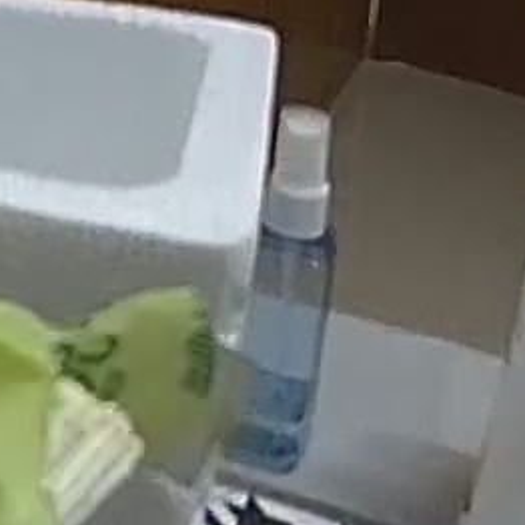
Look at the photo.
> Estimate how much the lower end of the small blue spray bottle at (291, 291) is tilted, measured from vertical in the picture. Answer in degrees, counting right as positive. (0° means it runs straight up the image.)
-5
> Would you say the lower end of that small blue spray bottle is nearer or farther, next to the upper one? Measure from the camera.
farther
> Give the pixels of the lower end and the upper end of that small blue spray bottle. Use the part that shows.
(271, 477) and (302, 105)
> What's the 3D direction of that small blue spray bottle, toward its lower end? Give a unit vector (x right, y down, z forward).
x=-0.07, y=0.93, z=0.37
